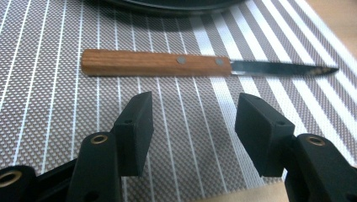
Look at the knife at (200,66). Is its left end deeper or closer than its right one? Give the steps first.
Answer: Ends: left (80,61); right (337,71)
Axis, right to left (right, down, forward): [-0.97, 0.01, -0.26]
Result: Closer
